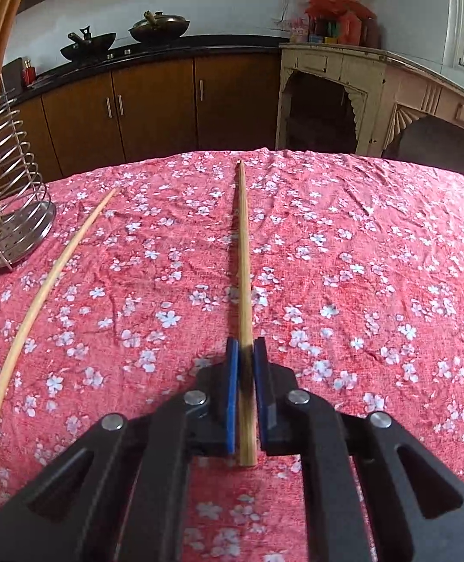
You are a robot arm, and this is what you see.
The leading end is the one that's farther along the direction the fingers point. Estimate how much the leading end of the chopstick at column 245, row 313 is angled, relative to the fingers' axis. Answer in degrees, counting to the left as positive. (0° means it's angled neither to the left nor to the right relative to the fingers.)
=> 1
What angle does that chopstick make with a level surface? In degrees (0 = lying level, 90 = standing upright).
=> 1 deg.
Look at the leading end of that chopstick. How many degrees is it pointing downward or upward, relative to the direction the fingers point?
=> Upward by 35 deg.
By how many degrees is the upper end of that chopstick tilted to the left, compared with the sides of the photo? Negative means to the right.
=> 1
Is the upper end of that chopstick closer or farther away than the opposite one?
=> Farther away.
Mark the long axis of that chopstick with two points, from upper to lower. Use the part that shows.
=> column 242, row 160 and column 248, row 466
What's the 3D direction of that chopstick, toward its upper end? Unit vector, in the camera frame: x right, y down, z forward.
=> [0.02, -0.76, 0.65]
